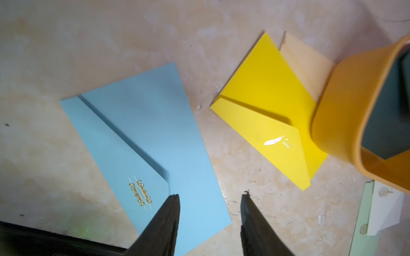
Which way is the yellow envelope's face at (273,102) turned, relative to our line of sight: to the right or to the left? Right.
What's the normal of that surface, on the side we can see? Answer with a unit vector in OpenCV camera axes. x=0.30, y=0.20, z=-0.93
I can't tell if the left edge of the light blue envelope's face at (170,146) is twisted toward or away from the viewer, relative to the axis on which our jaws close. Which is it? Toward.
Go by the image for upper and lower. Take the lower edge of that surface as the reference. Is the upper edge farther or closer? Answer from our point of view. Closer.
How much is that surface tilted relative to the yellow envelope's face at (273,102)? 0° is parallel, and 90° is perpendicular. 1°.
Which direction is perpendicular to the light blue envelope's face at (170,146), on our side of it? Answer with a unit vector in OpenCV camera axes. x=0.28, y=0.21, z=-0.94
